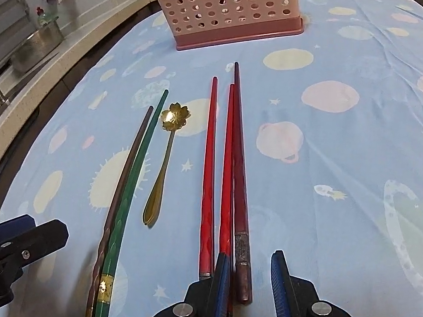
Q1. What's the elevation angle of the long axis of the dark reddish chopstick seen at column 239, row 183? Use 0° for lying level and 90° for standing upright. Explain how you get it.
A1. Ends: lower column 245, row 304; upper column 236, row 62
Axis, upper to lower (right, down, forward): [-0.04, 0.74, -0.67]
Up: [-0.32, -0.64, -0.70]
Result: 0 deg

